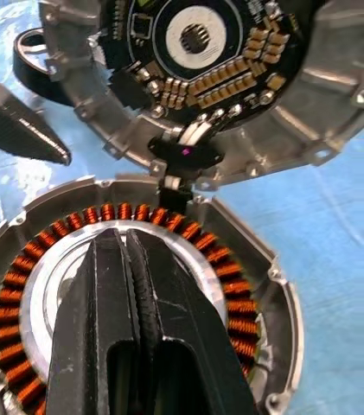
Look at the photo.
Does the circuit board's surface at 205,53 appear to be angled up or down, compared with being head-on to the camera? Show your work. Normal (right, down, forward): (-0.27, 0.63, -0.73)
Result: Down.
